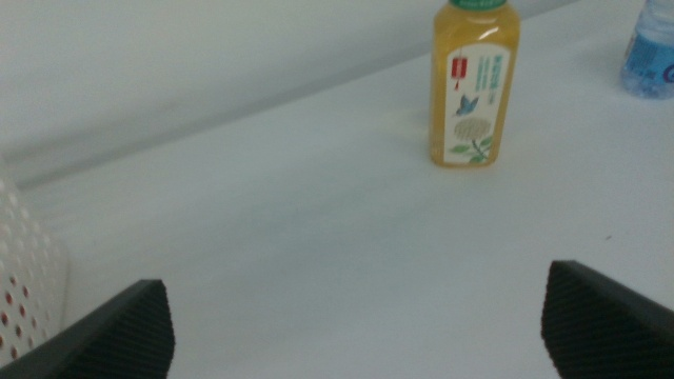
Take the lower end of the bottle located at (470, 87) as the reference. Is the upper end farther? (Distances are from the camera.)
Nope
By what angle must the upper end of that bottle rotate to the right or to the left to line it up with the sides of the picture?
Turn it 7° left
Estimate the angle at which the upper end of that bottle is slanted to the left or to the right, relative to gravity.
0°
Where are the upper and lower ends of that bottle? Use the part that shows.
(480, 0) and (461, 168)
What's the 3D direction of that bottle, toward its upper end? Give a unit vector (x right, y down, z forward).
(-0.10, -0.70, -0.71)
